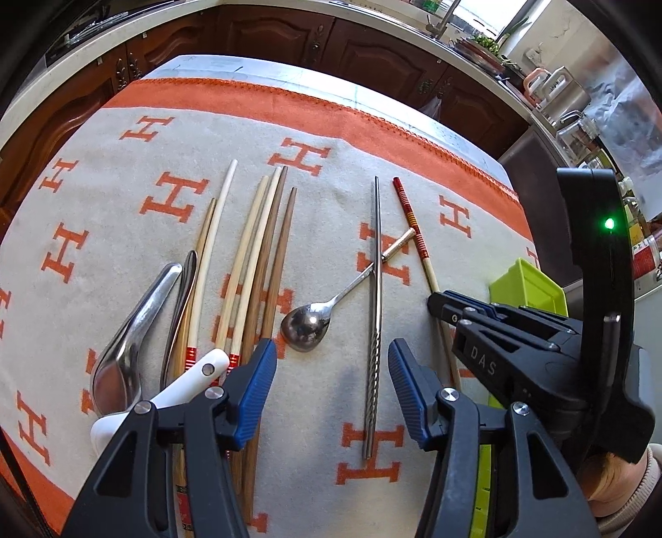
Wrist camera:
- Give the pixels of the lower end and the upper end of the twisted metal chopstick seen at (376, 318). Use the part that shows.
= (365, 459) and (376, 176)
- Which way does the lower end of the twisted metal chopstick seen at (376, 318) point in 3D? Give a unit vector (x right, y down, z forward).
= x=-0.09, y=0.90, z=-0.44
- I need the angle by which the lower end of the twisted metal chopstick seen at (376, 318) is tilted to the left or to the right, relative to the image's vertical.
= To the left by 2°
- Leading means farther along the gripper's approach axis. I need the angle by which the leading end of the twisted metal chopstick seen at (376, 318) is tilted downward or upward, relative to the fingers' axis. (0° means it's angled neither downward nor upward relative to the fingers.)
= Upward by 51°
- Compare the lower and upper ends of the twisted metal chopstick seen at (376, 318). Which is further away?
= The upper end
